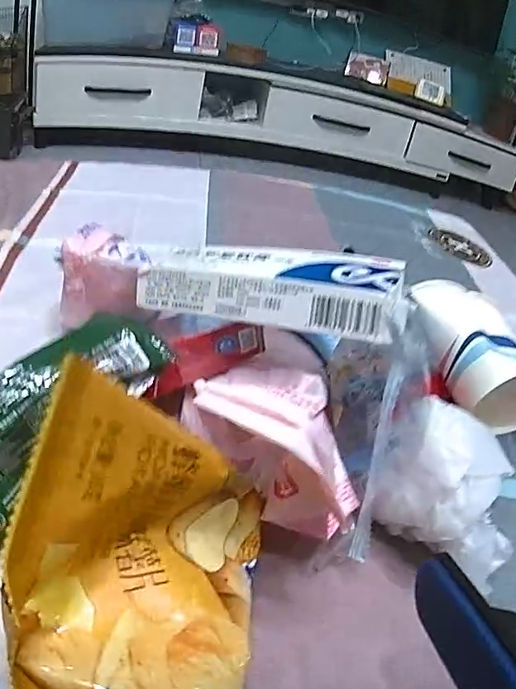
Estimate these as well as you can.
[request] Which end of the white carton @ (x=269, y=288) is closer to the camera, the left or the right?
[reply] Right.
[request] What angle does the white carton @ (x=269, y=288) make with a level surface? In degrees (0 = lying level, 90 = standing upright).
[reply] 19 deg.
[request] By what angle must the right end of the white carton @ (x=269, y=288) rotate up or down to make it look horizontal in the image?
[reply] Turn it up by 7 deg.
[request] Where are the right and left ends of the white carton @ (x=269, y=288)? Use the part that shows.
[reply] (x=400, y=307) and (x=138, y=276)
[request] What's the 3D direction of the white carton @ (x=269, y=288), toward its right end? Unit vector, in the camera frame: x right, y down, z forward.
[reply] [0.89, 0.15, -0.42]
